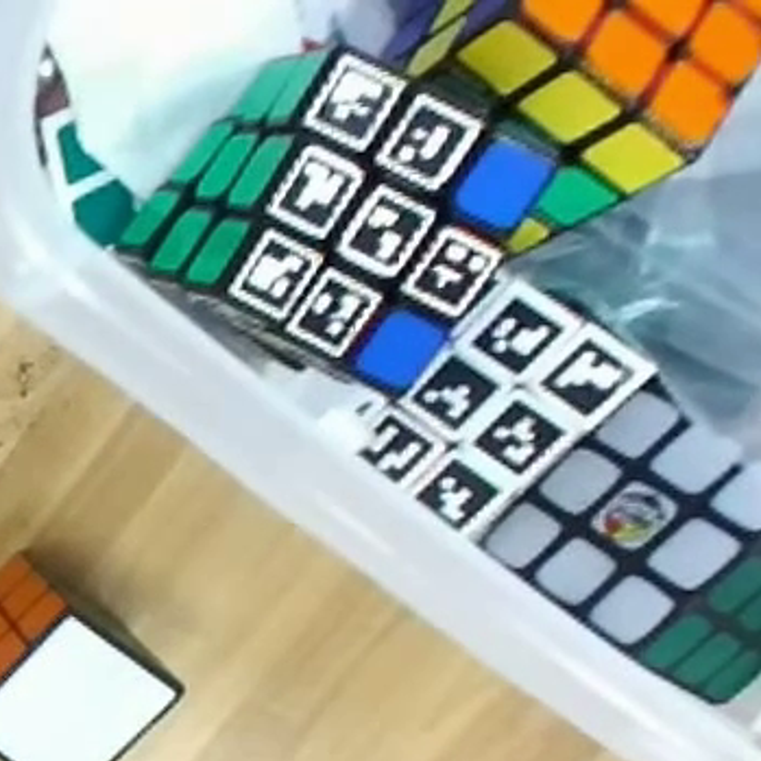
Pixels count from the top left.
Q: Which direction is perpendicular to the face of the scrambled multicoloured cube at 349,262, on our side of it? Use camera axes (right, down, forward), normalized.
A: x=0.40, y=0.12, z=-0.91
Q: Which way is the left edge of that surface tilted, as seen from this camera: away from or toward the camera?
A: Toward.
